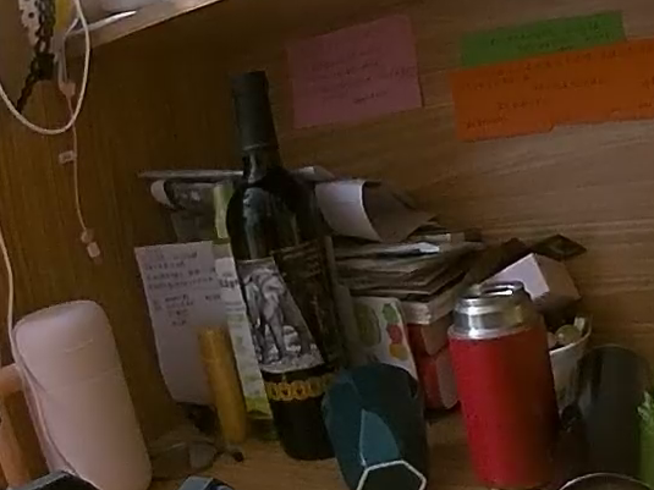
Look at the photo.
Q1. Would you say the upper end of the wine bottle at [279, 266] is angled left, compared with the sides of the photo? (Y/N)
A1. Y

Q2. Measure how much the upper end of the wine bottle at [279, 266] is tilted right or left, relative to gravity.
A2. right by 2 degrees

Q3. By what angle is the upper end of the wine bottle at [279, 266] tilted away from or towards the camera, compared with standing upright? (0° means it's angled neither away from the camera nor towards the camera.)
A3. away by 7 degrees

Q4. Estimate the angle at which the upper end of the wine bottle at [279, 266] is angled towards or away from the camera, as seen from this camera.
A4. towards by 2 degrees

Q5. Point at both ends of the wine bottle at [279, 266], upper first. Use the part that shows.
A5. [251, 72] and [320, 458]

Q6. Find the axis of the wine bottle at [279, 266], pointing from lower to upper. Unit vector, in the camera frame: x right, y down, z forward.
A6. x=-0.17, y=-0.98, z=-0.02

